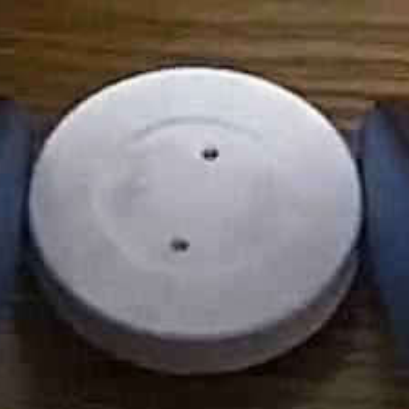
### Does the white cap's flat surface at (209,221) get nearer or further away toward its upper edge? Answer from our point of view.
further away

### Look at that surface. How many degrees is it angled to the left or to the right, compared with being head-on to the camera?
left by 1°

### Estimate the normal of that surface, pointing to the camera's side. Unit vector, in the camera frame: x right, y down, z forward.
x=-0.02, y=-0.40, z=-0.92

